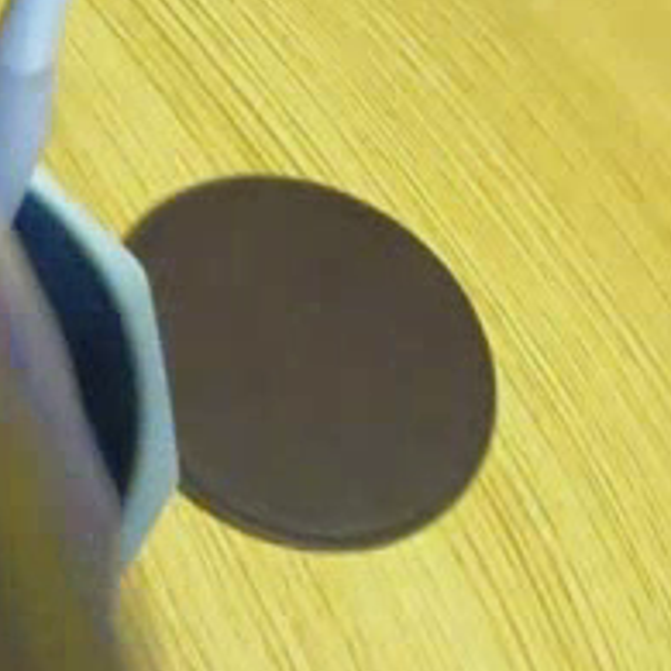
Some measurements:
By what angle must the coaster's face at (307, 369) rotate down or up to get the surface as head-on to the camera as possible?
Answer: Turn it down by 25°
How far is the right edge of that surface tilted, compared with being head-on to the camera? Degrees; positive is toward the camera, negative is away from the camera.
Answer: -28
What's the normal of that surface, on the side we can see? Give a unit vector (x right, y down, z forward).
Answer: x=0.45, y=-0.41, z=-0.80
